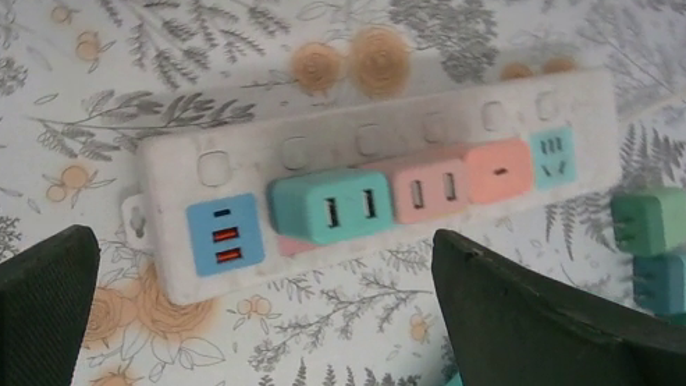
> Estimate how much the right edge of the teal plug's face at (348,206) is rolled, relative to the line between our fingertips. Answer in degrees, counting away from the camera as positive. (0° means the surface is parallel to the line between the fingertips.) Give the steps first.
Normal (right, down, forward): [0.50, 0.04, -0.86]
Line between the fingertips: [0.99, 0.00, 0.13]
Result: 22
